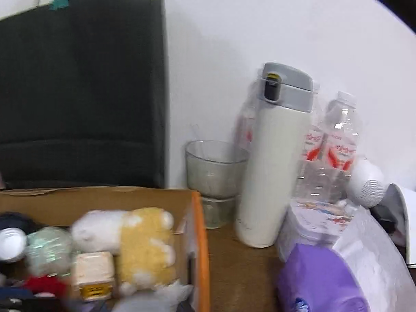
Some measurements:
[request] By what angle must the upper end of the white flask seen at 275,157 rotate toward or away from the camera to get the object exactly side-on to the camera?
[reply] turn it 23 degrees away from the camera
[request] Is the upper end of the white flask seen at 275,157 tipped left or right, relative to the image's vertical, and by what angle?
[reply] 13 degrees right
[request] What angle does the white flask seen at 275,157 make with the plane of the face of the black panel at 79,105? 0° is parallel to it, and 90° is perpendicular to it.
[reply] 5 degrees
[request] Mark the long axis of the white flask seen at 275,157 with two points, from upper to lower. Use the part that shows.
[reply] 291,66 and 249,246
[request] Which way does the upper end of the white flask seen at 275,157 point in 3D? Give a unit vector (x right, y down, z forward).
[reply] x=0.11, y=-0.91, z=-0.40
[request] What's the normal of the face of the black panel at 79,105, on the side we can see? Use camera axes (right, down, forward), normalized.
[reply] x=-0.03, y=0.32, z=-0.95
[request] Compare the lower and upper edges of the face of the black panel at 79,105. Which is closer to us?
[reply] the upper edge
